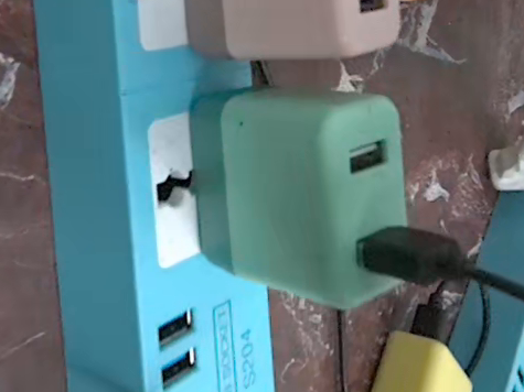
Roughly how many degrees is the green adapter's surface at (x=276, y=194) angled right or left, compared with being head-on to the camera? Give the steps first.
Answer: Normal (right, down, forward): (-0.69, 0.22, -0.69)
Result: left by 44°
